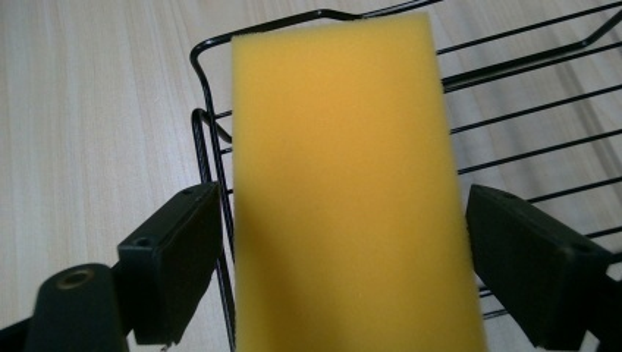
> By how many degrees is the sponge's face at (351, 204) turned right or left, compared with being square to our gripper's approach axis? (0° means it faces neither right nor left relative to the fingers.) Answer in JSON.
{"direction": "left", "degrees": 4}
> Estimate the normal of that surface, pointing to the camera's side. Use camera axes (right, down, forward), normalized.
(-0.05, -0.20, -0.98)
